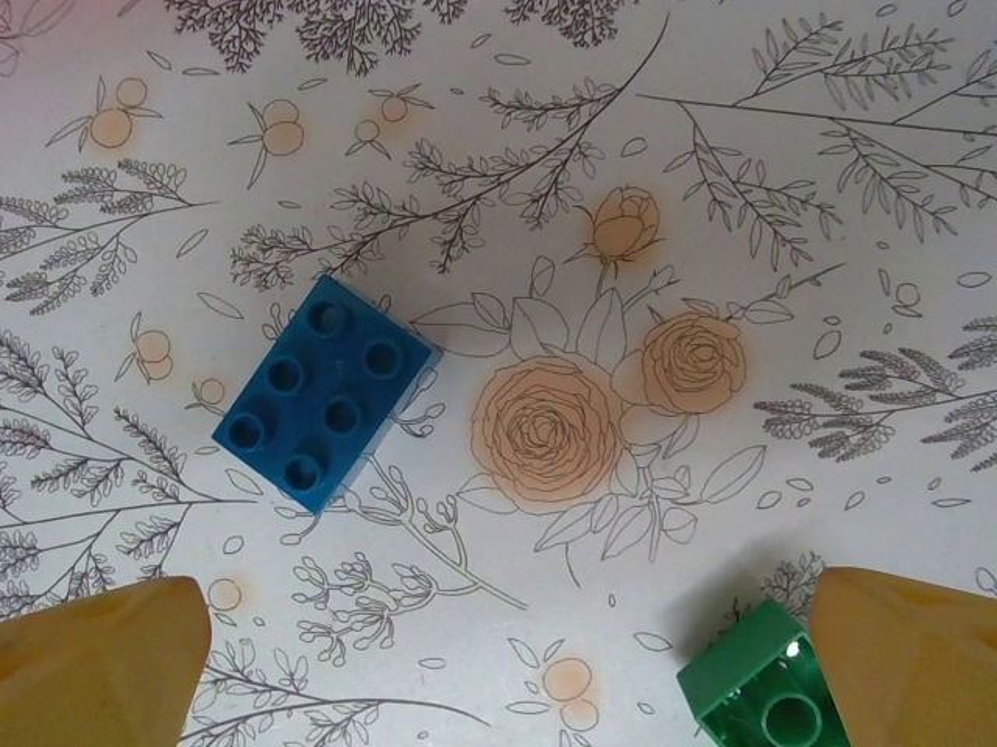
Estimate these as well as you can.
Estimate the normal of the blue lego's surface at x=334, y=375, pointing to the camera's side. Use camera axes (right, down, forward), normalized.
x=-0.03, y=0.01, z=-1.00
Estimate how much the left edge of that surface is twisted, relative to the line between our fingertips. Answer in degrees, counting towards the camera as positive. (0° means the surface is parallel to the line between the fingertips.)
-1
